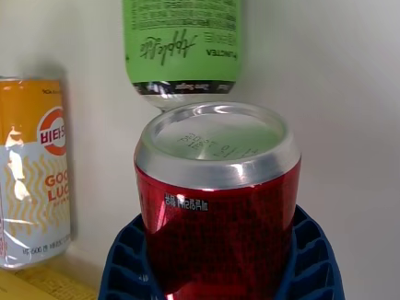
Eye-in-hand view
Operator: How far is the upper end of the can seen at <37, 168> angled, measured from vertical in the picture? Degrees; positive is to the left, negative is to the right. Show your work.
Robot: Ends: upper <32, 78>; lower <42, 263>
Result: 3
